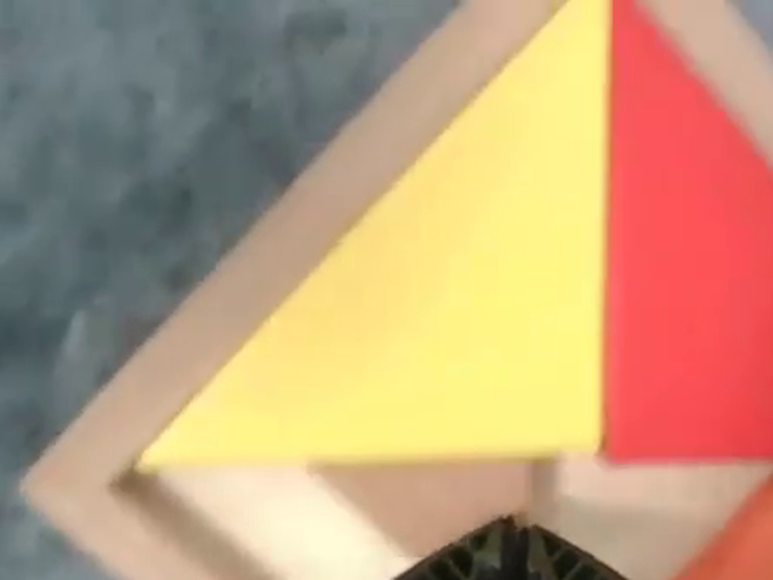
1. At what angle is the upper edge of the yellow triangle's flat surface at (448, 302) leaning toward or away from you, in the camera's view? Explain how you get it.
Normal (right, down, forward): x=-0.11, y=0.01, z=-0.99
Result: 1 degree toward
